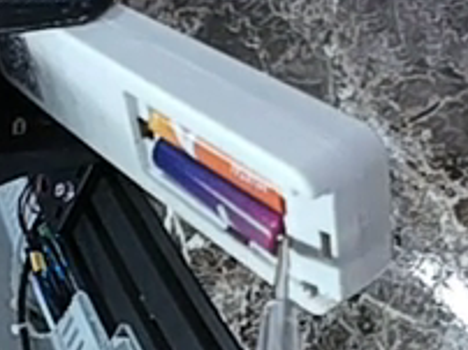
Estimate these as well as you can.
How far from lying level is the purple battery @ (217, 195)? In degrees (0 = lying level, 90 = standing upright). 8°
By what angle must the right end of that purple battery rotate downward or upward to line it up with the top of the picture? Turn it up by 36°
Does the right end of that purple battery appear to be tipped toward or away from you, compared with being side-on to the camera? Toward
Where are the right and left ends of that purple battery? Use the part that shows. (282, 242) and (152, 147)
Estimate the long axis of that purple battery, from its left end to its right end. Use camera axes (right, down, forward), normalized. (0.63, 0.43, -0.65)
